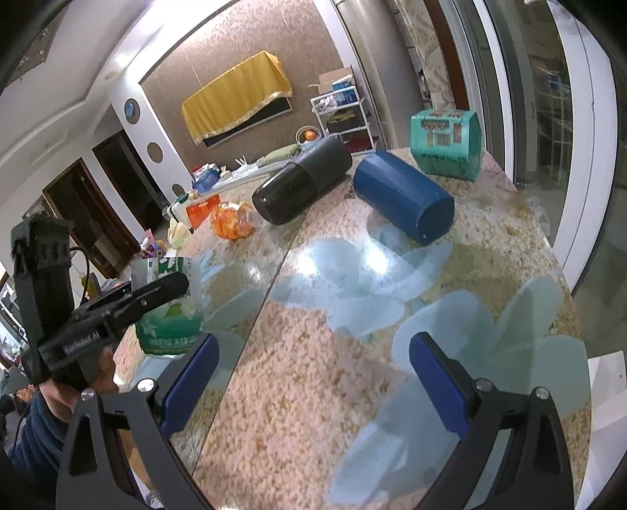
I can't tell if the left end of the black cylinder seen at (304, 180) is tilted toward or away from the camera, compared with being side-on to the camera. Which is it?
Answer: Toward.
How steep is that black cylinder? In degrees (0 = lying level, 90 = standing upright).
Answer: 5°.
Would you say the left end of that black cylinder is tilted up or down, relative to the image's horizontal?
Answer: Down.
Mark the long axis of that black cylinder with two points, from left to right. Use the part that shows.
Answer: (261, 215) and (347, 147)
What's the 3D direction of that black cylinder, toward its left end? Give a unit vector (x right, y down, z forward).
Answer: (-0.71, 0.67, -0.22)
